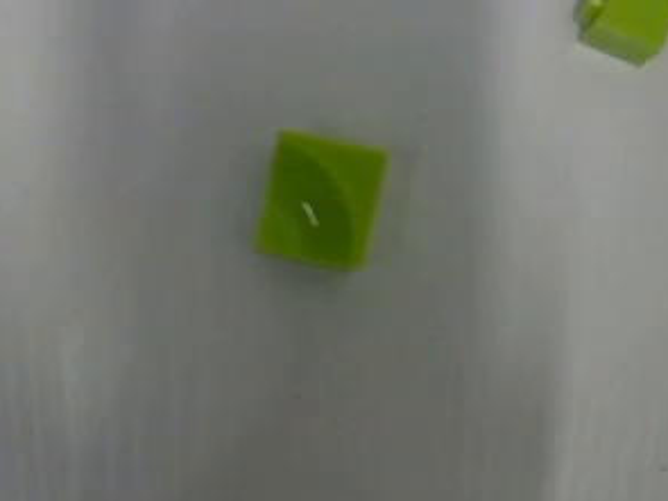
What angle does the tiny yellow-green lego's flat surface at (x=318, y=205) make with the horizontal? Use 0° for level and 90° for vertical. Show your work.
Normal (right, down, forward): x=-0.13, y=0.19, z=-0.97
Up: x=0.08, y=-0.09, z=-0.99
Result: 20°
